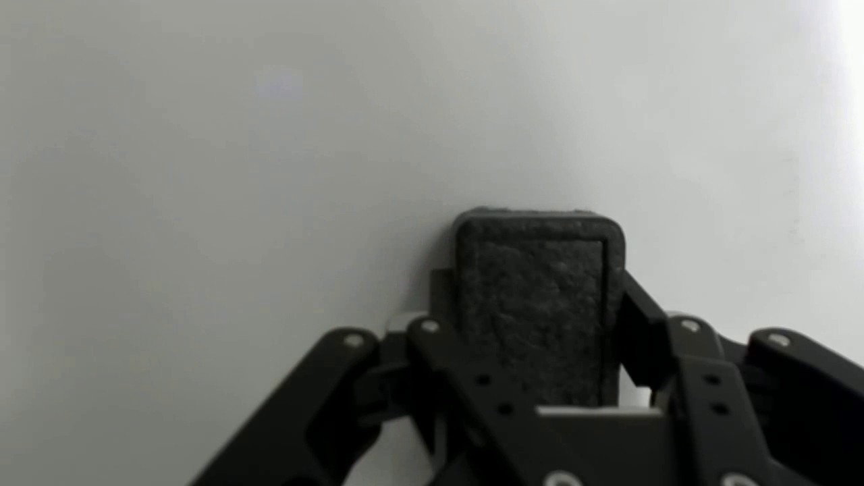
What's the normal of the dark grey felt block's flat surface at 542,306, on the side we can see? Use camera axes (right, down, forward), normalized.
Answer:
x=-0.02, y=0.06, z=-1.00
